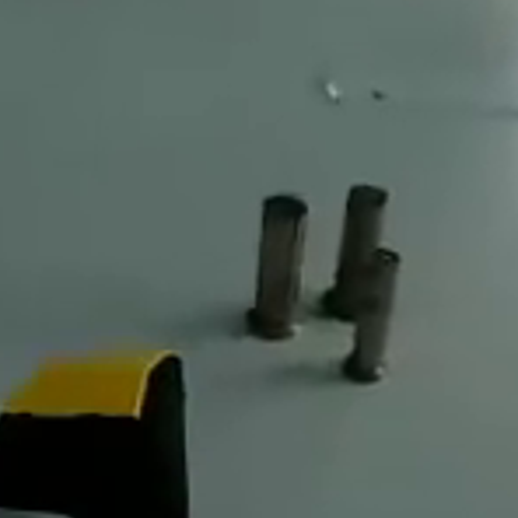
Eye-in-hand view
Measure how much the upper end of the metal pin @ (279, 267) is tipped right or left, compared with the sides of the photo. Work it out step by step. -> Ends: upper (288, 195); lower (272, 339)
Result: 6 deg right
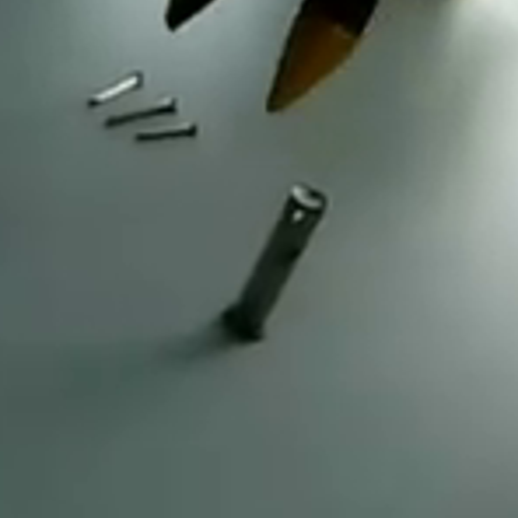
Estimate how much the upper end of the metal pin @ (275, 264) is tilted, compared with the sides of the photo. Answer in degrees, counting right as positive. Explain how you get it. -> Ends: upper (312, 188); lower (237, 338)
Result: 27
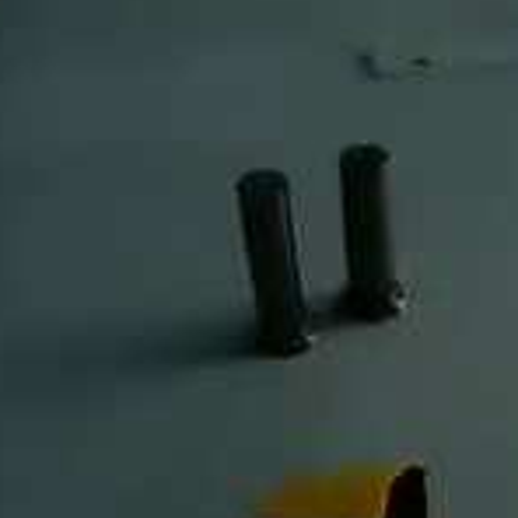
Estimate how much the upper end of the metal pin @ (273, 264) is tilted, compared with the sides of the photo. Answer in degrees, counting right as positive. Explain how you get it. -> Ends: upper (260, 171); lower (292, 355)
Result: -10
